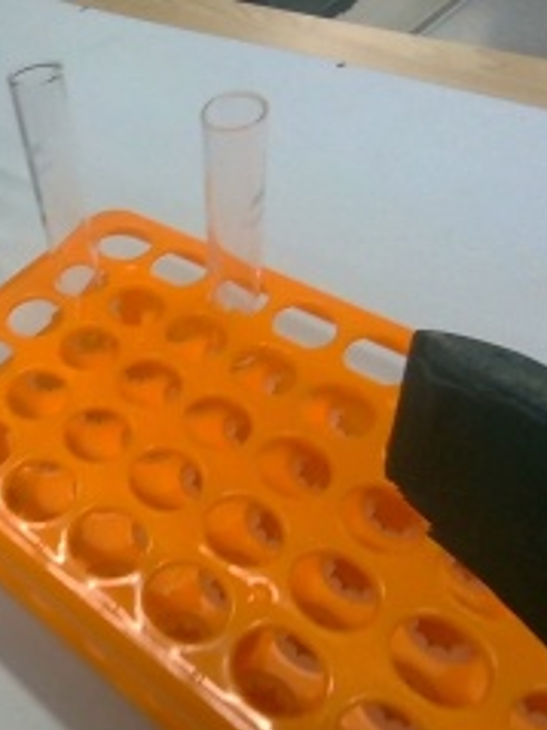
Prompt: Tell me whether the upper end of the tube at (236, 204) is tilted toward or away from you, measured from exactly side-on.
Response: Toward.

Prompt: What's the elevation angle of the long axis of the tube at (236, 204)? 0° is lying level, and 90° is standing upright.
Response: 80 degrees.

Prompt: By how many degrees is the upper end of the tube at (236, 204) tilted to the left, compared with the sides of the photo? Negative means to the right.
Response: 0

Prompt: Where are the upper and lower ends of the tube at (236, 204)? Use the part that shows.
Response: (235, 92) and (236, 310)

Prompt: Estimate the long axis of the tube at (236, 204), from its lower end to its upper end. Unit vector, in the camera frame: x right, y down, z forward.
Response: (0.04, -0.55, -0.83)

